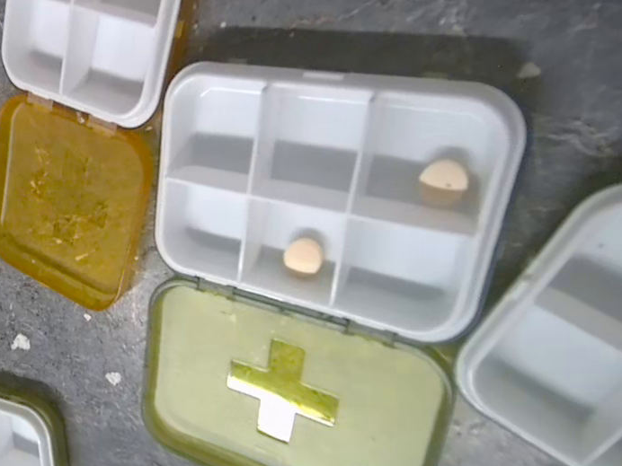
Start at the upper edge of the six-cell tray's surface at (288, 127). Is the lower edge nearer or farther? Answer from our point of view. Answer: Farther
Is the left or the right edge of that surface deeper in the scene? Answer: The left edge
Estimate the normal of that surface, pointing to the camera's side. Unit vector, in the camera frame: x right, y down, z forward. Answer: (-0.13, 0.32, -0.94)
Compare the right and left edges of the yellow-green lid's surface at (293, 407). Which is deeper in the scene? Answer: The left edge
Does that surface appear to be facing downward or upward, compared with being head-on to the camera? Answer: Downward
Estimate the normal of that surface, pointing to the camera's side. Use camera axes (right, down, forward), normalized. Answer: (-0.22, 0.31, -0.92)
